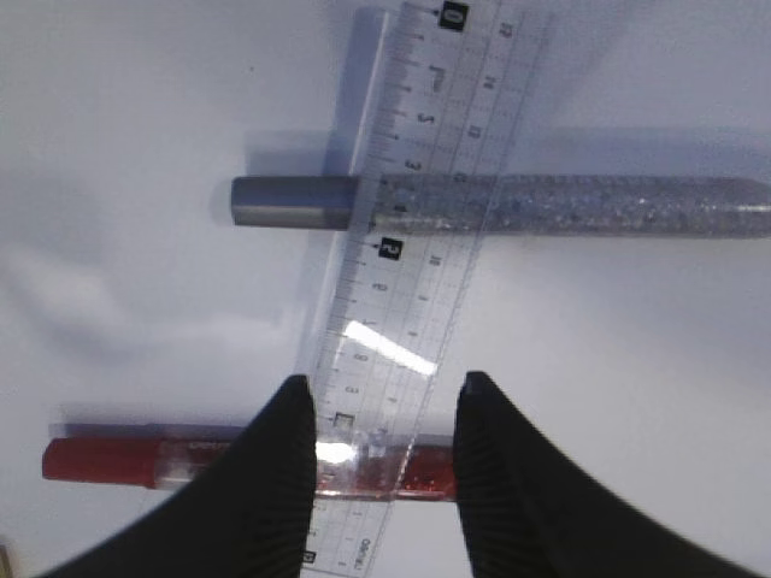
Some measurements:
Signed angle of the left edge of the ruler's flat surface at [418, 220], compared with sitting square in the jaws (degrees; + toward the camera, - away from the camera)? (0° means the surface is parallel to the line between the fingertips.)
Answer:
-4
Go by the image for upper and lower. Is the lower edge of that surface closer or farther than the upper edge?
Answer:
Farther
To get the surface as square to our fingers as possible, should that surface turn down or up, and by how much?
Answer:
Turn it down by 2°
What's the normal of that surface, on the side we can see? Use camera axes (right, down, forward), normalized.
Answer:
x=-0.04, y=0.42, z=-0.91
